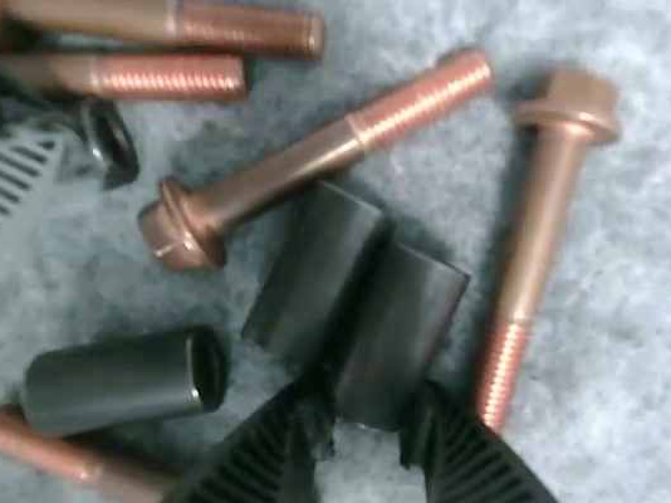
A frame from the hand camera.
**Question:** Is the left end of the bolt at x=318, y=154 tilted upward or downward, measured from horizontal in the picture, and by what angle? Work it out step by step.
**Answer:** Ends: left x=147, y=245; right x=488, y=62
Result: 28° downward.

